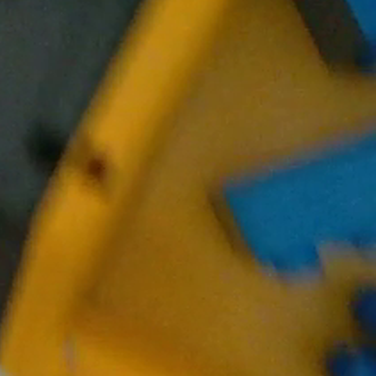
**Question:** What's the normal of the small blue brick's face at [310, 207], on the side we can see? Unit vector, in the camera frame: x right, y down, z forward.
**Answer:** x=0.08, y=-0.02, z=-1.00

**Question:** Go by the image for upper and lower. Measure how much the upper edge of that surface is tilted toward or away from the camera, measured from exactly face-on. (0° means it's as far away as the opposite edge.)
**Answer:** 0°.

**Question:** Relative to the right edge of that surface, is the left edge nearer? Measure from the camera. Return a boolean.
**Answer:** True

